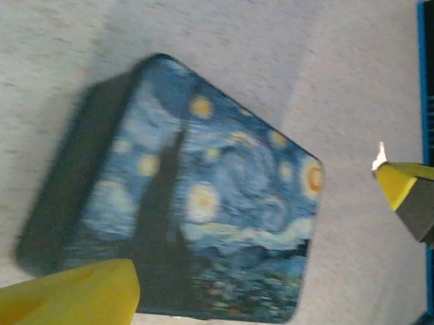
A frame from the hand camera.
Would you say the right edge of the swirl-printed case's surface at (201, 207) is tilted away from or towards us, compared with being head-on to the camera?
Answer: Away
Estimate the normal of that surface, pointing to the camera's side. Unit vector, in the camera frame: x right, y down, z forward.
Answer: (0.63, -0.02, -0.77)
